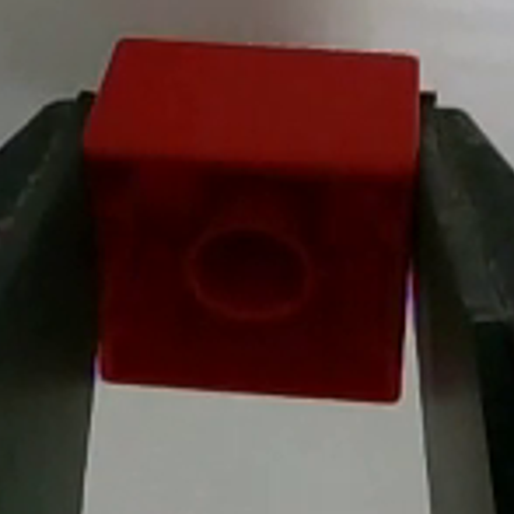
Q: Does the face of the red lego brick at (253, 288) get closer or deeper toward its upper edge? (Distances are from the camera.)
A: Closer.
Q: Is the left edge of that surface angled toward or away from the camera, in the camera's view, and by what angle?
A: Away by 8°.
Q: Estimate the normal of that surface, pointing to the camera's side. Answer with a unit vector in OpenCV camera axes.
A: [-0.10, 0.65, -0.76]
